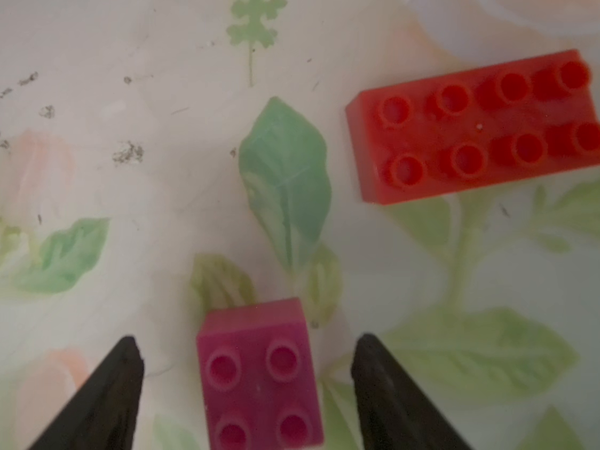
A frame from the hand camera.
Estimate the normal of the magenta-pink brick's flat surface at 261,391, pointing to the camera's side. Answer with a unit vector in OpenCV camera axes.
(0.11, 0.13, -0.98)
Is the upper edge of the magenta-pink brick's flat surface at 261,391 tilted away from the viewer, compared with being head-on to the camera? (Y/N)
N
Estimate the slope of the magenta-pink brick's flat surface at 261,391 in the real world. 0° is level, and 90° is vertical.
2°
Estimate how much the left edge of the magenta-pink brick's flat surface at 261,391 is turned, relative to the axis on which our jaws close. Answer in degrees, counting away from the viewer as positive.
1
